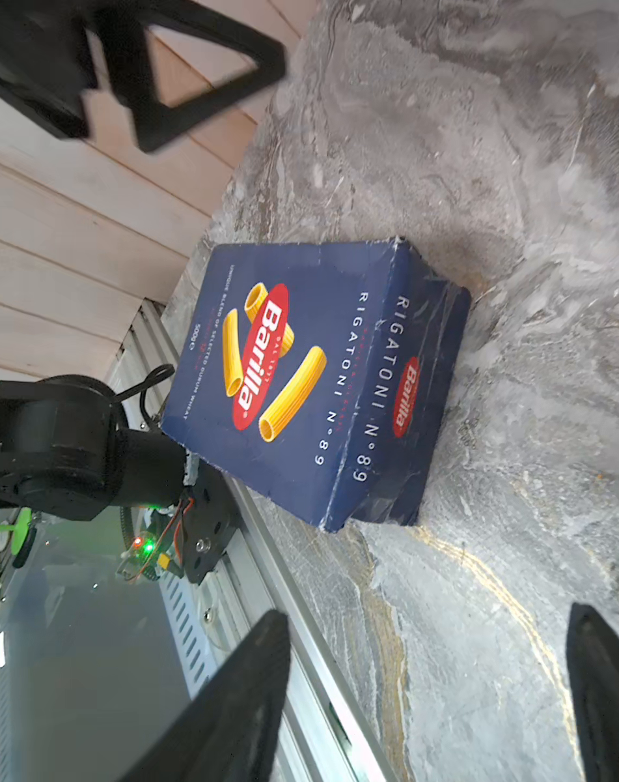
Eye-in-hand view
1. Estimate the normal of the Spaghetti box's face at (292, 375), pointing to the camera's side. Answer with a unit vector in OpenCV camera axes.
[-0.75, -0.23, -0.61]
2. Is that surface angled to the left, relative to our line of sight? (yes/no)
Yes.
